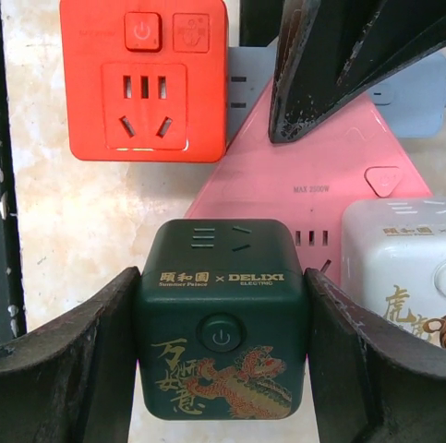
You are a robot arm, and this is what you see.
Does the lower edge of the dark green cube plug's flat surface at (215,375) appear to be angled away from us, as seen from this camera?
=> yes
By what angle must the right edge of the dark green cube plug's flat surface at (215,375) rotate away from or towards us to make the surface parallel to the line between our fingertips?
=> turn it 1° towards us
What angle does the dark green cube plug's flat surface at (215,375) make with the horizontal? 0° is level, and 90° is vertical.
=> 25°
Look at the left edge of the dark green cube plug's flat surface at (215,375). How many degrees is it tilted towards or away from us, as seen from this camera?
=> 1° away from us
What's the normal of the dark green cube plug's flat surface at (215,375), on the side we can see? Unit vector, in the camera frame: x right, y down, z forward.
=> x=0.00, y=0.38, z=-0.92
